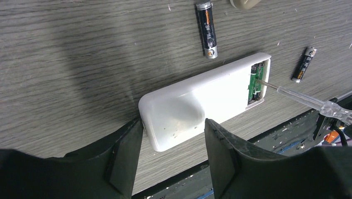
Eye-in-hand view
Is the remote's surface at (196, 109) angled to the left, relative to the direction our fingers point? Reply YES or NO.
NO

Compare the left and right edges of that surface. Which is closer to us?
Left

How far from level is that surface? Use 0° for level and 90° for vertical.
2 degrees

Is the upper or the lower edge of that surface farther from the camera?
Lower

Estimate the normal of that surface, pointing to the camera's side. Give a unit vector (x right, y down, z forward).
x=0.45, y=0.41, z=-0.79

